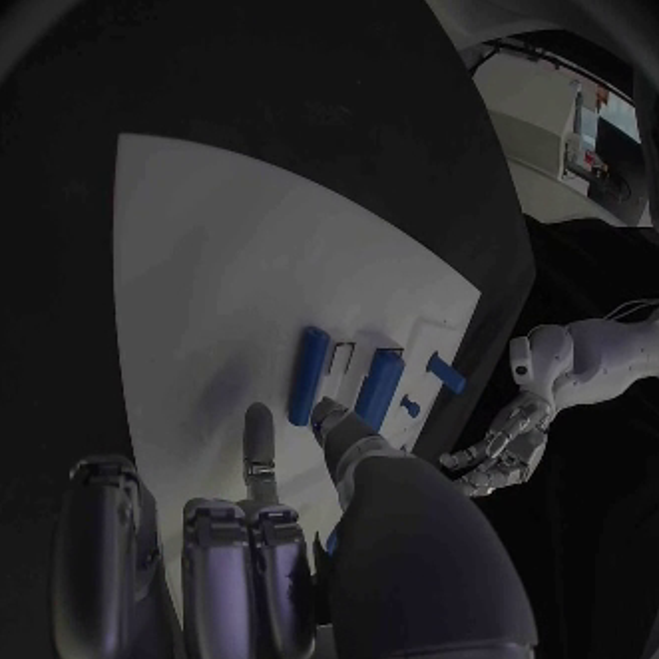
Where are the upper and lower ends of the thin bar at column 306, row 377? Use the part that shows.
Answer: column 318, row 327 and column 296, row 425
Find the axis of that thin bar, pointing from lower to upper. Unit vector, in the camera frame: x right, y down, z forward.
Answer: (0.29, -0.94, -0.20)
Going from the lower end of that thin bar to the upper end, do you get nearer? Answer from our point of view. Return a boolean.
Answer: true
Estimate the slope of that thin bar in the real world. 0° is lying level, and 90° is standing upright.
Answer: 2°
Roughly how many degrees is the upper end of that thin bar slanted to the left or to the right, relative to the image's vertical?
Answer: right by 13°
